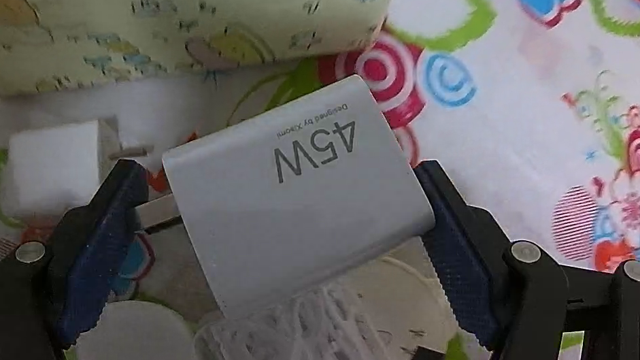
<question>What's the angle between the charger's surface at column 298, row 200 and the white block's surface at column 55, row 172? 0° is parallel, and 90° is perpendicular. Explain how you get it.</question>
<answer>Normal (right, down, forward): (0.09, -0.18, -0.98)
Other normal: (0.06, -0.21, -0.98)
Result: 3 degrees</answer>
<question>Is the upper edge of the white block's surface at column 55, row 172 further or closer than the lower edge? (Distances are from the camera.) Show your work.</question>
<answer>Normal (right, down, forward): (0.06, -0.21, -0.98)
Result: further</answer>
